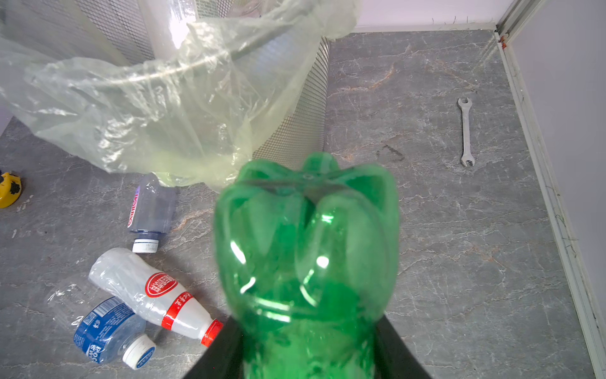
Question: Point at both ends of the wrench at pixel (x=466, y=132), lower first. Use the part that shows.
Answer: (x=467, y=166) and (x=465, y=97)

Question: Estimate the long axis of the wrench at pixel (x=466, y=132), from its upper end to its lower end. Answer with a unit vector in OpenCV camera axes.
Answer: x=-0.22, y=0.93, z=-0.30

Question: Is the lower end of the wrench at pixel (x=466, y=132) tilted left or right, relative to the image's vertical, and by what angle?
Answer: 2 degrees right

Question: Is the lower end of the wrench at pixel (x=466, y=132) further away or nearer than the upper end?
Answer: nearer

